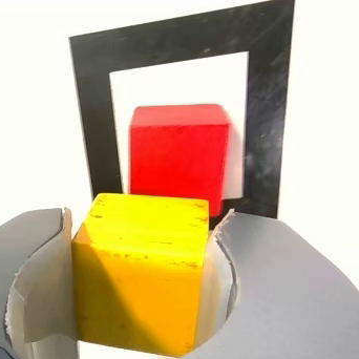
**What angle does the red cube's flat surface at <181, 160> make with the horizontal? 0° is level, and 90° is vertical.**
2 degrees

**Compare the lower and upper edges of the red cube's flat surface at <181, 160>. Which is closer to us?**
the upper edge

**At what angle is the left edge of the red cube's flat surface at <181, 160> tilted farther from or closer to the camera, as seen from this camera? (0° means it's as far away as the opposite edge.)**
3 degrees closer to the camera

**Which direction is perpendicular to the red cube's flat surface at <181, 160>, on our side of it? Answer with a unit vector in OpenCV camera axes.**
(0.05, 0.33, -0.94)

